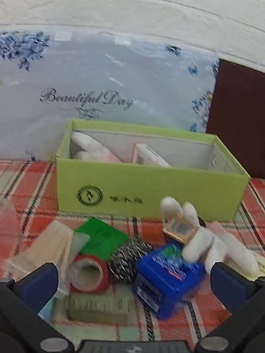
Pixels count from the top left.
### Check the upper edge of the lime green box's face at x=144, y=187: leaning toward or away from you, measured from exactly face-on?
toward

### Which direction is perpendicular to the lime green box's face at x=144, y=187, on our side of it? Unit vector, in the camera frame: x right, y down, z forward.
[0.07, 0.53, -0.85]

